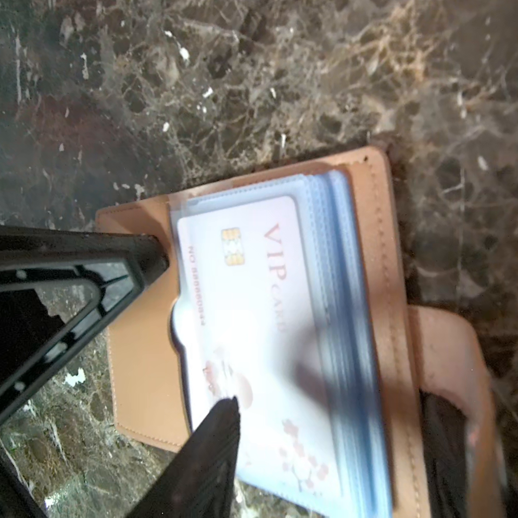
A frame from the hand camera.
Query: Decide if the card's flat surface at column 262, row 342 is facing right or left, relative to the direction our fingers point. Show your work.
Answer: Normal (right, down, forward): x=-0.67, y=0.19, z=-0.71
Fingers: x=0.16, y=-0.54, z=0.82
Result: left
